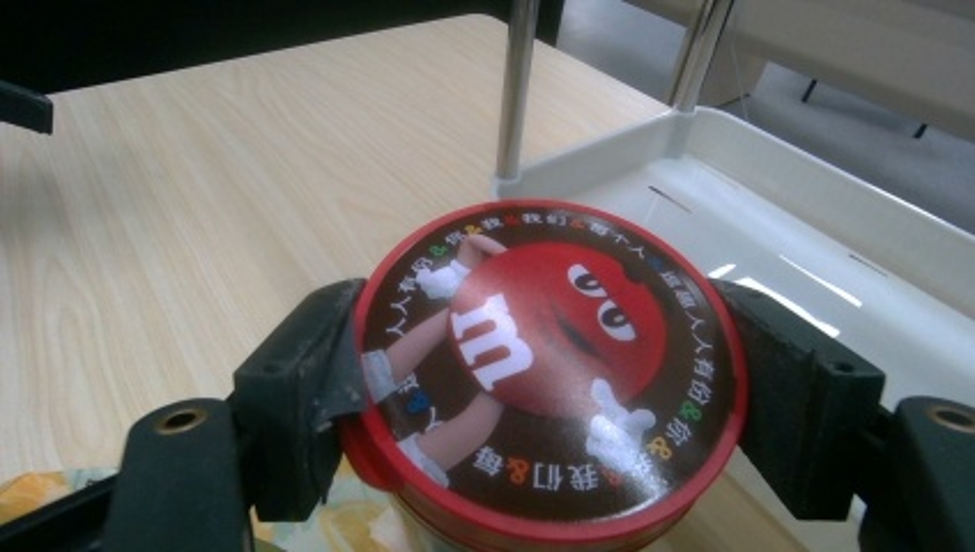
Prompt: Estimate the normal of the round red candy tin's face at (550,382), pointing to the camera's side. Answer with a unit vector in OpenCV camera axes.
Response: (0.06, -0.60, -0.80)

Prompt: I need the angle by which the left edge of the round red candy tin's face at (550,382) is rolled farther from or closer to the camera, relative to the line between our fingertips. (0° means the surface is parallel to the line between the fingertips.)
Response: closer by 3°

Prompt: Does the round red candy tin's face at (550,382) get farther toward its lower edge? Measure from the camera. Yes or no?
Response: no

